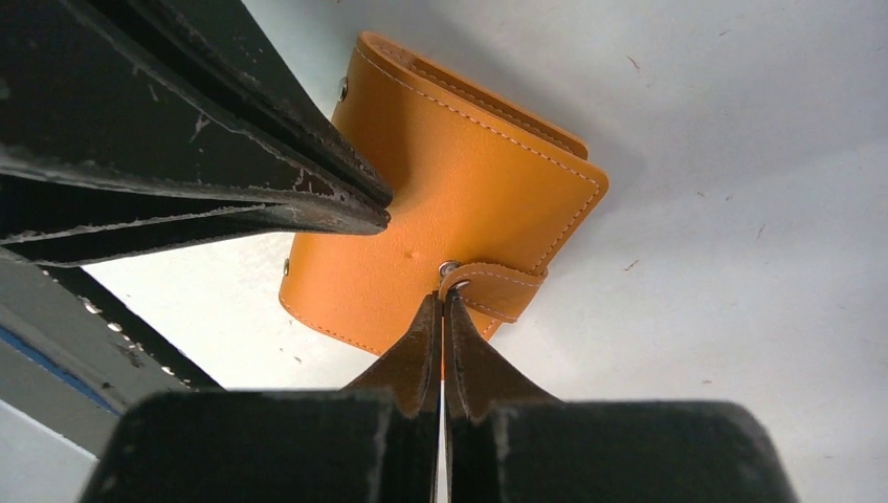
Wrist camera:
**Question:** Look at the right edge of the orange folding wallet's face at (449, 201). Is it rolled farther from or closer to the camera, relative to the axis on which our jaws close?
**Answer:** Closer

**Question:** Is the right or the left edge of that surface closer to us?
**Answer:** The right edge

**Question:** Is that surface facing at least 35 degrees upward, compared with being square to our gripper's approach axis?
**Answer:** No

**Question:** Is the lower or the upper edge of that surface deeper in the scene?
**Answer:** The lower edge

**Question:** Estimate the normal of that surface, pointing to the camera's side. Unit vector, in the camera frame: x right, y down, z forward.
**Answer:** [-0.16, 0.56, -0.81]

